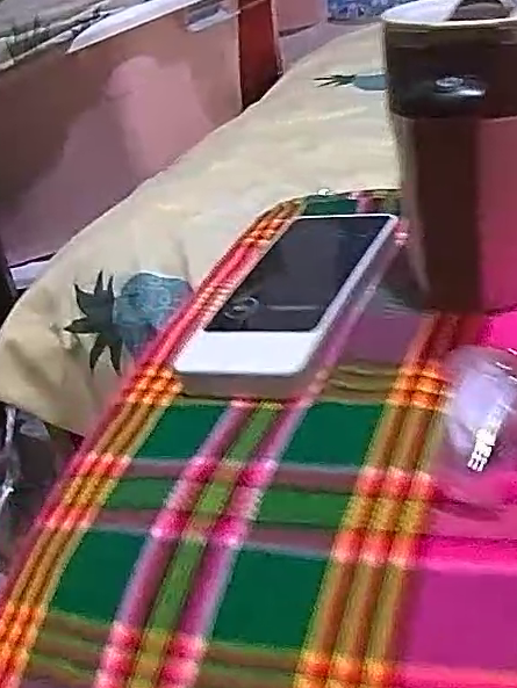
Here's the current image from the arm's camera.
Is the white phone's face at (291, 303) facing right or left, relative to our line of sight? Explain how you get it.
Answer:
Normal (right, down, forward): (-0.27, -0.81, -0.52)
Result: Left.
